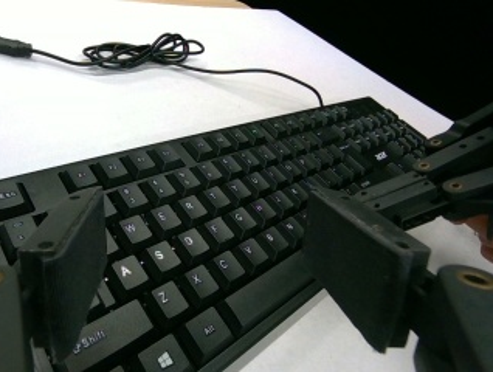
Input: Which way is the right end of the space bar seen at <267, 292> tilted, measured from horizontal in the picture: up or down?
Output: Up.
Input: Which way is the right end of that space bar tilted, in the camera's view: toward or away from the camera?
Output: Away.
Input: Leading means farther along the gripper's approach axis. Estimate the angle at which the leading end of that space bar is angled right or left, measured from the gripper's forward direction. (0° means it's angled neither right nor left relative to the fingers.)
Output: 50° right.
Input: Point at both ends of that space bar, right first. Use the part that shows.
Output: <308, 262> and <227, 322>
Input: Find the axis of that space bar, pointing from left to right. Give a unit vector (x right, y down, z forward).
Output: [0.64, -0.26, 0.73]
